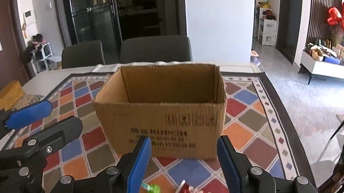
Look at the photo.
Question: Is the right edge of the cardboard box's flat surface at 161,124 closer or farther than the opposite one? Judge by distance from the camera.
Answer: Closer

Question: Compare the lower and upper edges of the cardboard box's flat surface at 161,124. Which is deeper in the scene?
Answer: The lower edge

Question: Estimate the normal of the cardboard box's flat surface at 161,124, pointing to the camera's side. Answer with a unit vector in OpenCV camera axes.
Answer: (-0.15, 0.59, -0.80)

